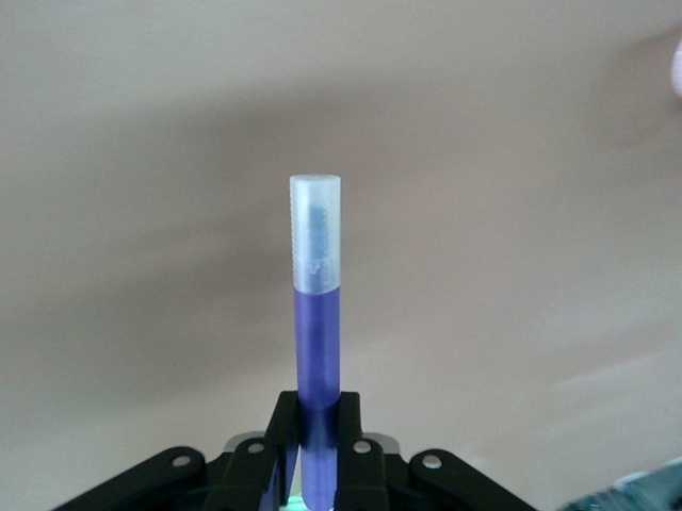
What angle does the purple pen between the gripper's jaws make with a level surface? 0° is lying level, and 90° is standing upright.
17 degrees.

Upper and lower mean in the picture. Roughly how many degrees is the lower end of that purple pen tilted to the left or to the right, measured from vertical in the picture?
To the right by 1 degree.

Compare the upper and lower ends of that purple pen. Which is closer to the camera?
The upper end.

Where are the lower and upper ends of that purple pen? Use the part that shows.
(320,510) and (313,175)

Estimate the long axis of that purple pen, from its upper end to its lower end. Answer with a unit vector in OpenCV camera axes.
(0.01, 0.98, 0.19)

